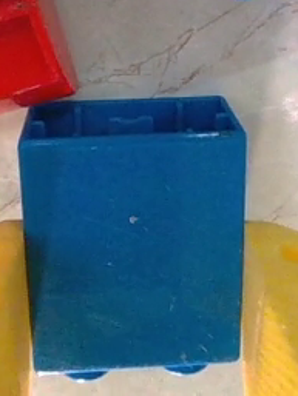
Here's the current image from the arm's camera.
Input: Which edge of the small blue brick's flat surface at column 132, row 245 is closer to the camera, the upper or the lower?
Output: the upper edge
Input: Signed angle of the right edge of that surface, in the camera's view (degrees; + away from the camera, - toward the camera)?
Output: 0
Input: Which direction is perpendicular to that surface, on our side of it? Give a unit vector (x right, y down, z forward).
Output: [0.03, 0.44, -0.90]
